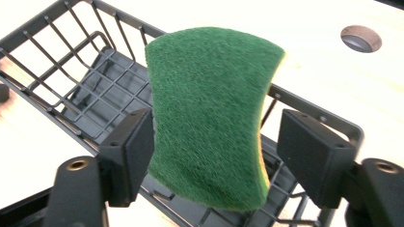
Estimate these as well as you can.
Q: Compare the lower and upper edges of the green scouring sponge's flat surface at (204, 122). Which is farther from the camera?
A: The lower edge
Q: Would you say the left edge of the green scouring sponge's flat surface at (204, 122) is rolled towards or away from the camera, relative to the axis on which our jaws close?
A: Away from the camera
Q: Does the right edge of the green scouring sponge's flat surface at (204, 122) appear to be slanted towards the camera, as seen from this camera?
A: Yes
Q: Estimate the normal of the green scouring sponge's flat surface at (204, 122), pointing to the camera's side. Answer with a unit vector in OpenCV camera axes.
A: [-0.36, 0.18, -0.92]
